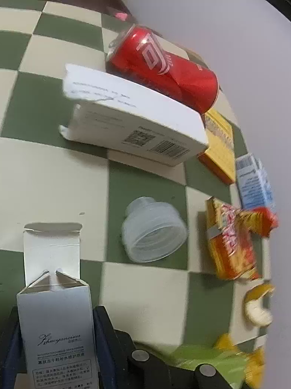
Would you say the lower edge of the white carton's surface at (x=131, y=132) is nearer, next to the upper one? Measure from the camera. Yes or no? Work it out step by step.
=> Normal (right, down, forward): (0.03, 0.94, -0.35)
Result: no
